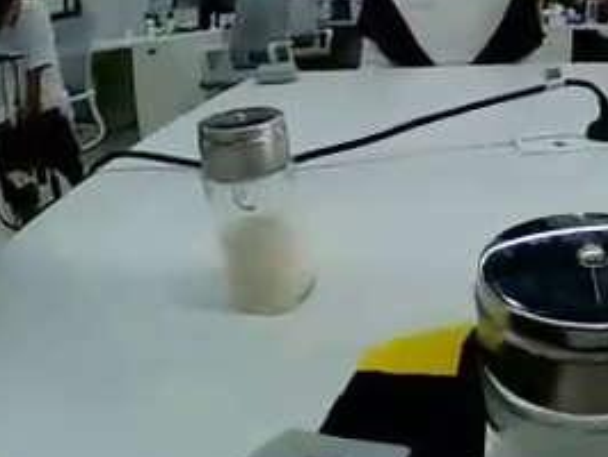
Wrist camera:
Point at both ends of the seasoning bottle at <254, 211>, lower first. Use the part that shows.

<279, 312> and <240, 108>

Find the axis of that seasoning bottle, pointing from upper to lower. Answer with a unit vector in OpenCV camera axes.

[0.15, 0.90, 0.41]

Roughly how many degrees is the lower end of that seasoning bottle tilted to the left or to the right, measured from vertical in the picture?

11 degrees to the right

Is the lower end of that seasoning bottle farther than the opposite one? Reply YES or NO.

YES

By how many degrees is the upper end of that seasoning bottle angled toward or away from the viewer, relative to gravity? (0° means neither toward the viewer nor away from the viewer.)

1 degree away from the viewer

